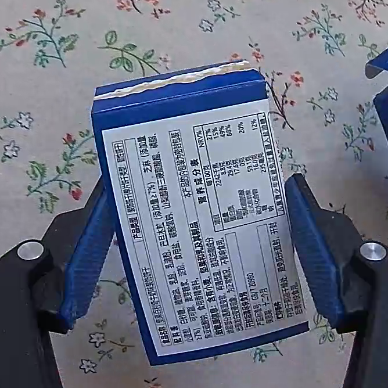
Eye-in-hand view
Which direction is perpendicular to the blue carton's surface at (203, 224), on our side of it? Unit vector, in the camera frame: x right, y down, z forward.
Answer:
[0.09, 0.11, -0.99]
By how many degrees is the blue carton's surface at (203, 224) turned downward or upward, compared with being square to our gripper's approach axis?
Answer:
25° up
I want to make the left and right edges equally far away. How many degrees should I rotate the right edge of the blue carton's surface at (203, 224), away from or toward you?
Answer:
Turn it 7° toward me
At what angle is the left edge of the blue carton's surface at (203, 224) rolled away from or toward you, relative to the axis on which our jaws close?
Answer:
6° toward
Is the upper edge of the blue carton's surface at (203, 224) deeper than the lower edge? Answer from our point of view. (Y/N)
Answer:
N
